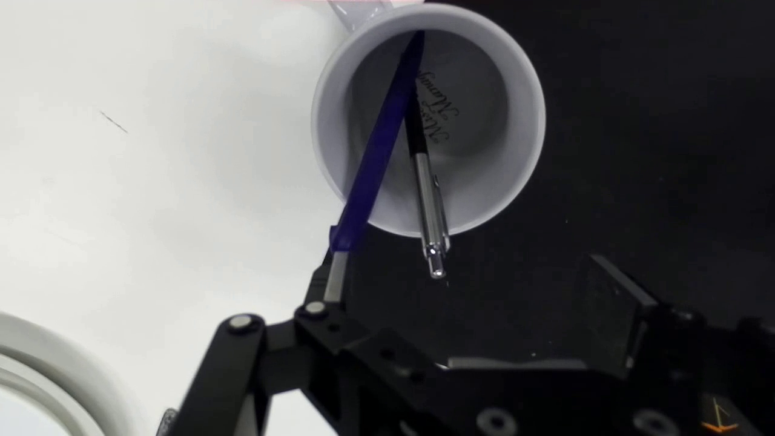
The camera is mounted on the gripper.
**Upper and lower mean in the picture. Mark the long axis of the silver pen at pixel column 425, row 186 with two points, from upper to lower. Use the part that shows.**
column 408, row 92 and column 443, row 277

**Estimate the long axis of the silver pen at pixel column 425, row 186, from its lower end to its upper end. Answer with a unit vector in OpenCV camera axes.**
(-0.10, -0.83, 0.55)

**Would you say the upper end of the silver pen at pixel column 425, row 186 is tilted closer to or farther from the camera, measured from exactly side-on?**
Farther.

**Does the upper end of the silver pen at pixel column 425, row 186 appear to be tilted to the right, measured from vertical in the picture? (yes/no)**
No.

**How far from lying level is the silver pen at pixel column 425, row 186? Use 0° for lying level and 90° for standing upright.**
56°.

